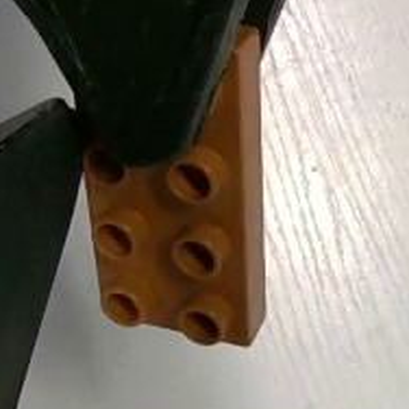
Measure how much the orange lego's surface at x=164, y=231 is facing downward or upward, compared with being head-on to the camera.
38 degrees downward.
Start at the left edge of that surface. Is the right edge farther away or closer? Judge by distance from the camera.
Closer.
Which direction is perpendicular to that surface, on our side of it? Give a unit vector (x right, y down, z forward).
x=-0.29, y=0.57, z=-0.77
